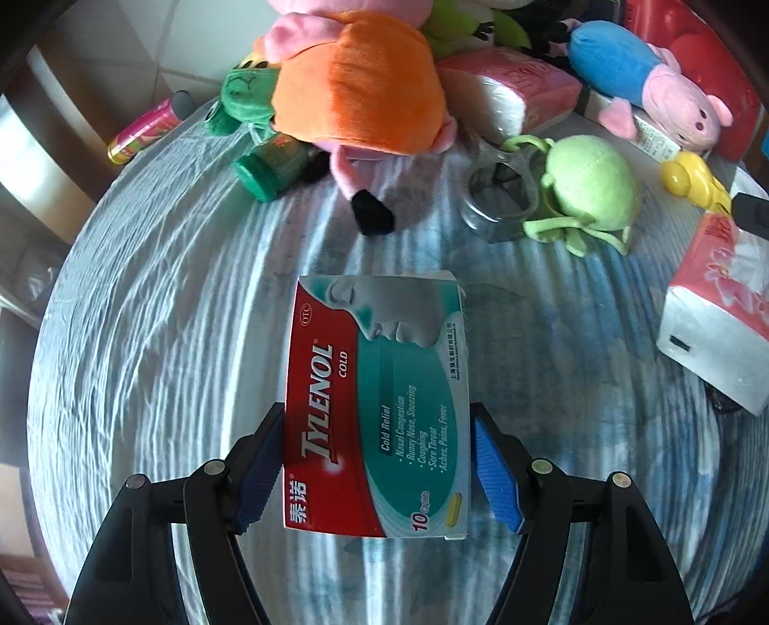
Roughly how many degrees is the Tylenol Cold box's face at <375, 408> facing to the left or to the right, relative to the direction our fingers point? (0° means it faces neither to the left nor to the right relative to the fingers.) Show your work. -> Normal (right, down, forward): x=0.03, y=-0.43, z=-0.90
Fingers: x=-0.03, y=-0.21, z=0.98
Result: 0 degrees
